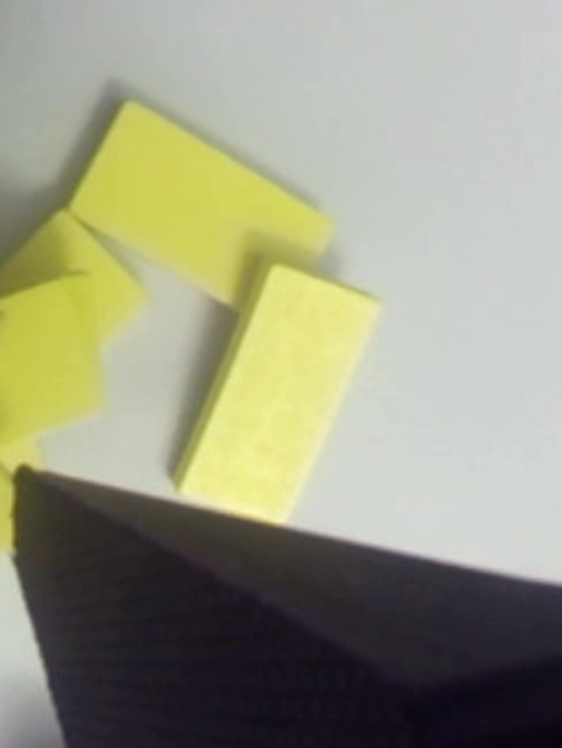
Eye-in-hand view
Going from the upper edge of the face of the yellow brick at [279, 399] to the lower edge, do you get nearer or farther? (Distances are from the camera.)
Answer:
Farther.
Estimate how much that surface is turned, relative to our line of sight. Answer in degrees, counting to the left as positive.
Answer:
-18
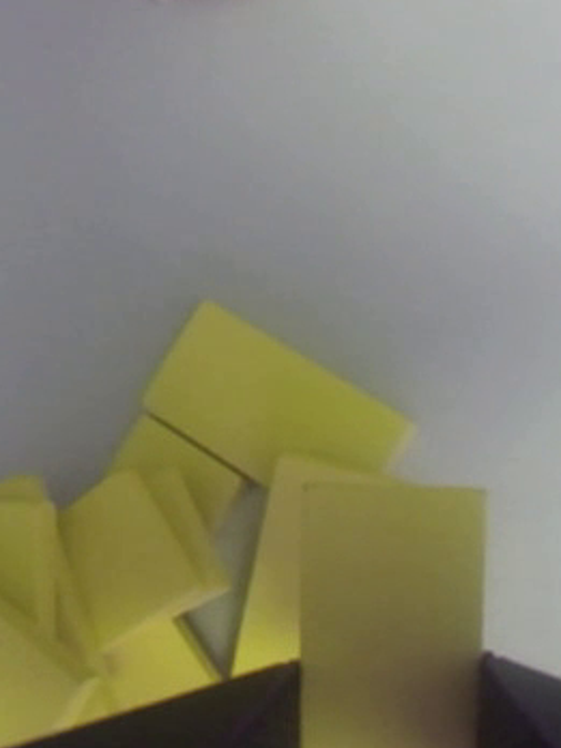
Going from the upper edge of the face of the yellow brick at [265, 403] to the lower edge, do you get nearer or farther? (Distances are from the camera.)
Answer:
Nearer.
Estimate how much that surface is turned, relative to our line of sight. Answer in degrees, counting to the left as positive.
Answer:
13
